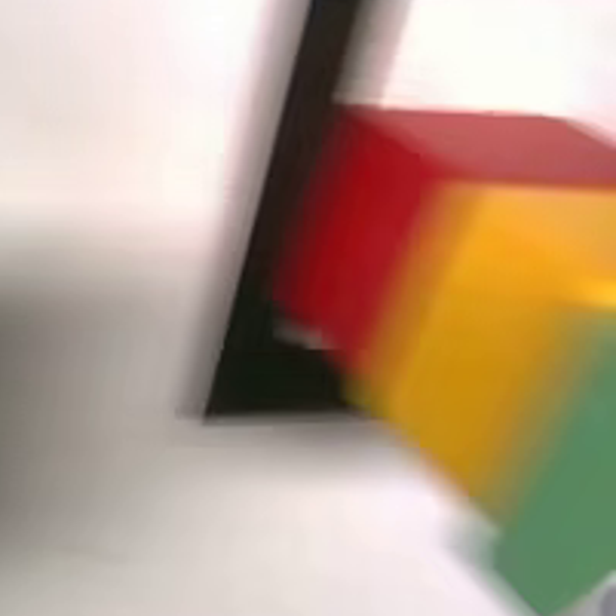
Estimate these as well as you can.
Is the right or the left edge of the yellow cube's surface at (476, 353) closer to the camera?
Right

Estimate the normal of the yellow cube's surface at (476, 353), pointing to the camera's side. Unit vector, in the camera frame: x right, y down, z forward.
[-0.86, -0.06, -0.50]

